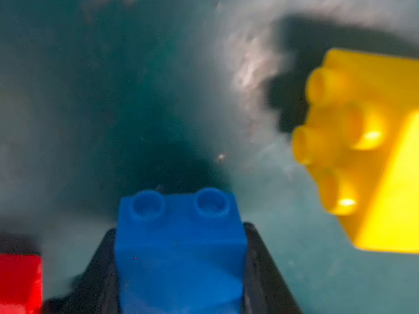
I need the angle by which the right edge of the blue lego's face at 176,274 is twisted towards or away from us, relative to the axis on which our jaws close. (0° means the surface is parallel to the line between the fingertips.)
Away by 2°
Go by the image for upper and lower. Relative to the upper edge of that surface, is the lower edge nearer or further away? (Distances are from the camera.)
Further away
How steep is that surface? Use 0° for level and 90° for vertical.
7°
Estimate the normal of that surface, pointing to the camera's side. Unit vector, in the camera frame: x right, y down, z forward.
(0.14, 0.53, -0.84)
